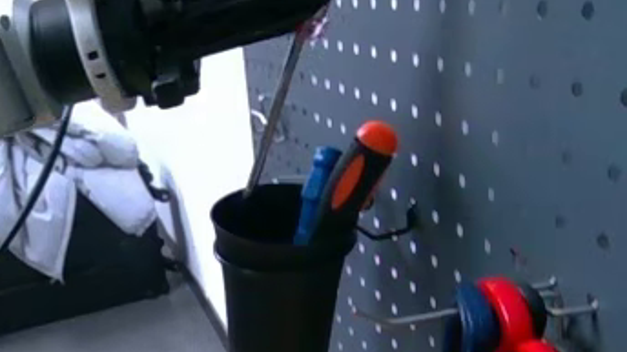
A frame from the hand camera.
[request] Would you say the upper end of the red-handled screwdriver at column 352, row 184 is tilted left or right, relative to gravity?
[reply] right
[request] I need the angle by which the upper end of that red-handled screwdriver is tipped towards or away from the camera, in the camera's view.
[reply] towards by 14 degrees
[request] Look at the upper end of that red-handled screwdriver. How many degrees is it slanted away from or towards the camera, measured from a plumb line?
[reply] 0 degrees
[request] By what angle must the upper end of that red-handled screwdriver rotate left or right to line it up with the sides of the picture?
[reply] turn it left by 29 degrees
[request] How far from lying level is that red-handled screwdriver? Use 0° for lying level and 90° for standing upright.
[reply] 57 degrees
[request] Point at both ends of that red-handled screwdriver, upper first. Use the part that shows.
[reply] column 386, row 123 and column 320, row 241
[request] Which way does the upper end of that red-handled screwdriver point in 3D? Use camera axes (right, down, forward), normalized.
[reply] x=0.45, y=-0.86, z=-0.25
